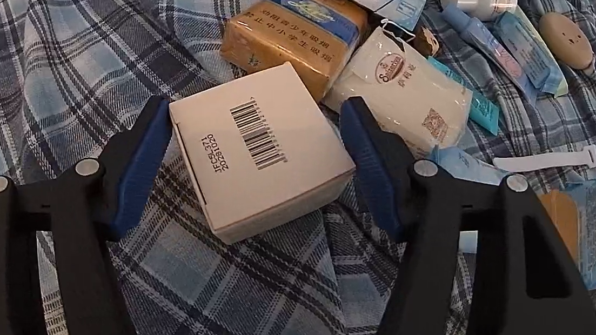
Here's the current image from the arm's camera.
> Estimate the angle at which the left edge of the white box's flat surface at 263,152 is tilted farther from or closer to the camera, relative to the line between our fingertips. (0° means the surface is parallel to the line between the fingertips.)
2 deg farther from the camera.
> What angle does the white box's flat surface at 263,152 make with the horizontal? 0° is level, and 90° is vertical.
10 deg.
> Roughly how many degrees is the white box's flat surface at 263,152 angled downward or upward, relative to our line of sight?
20 deg upward.
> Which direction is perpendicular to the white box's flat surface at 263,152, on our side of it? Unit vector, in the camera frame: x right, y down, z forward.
x=0.08, y=-0.30, z=-0.95
